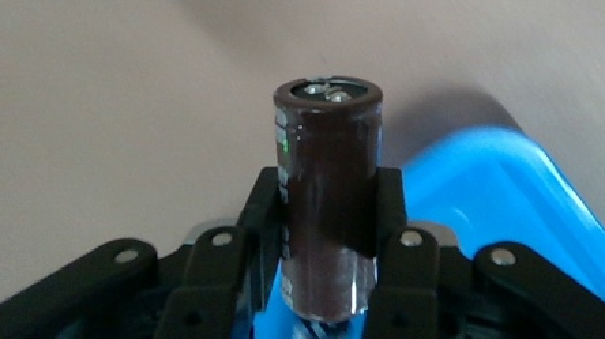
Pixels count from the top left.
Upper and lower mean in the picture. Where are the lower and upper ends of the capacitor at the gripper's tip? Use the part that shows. column 324, row 321 and column 329, row 76
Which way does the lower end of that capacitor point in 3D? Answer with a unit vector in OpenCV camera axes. [0.00, 0.90, 0.44]
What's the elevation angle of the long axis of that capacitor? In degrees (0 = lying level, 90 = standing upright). 2°
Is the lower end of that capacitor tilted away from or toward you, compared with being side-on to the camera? Away
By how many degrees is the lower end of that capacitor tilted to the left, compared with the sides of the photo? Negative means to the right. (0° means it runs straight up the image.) 1
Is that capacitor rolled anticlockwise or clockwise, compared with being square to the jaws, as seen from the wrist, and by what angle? 3° clockwise
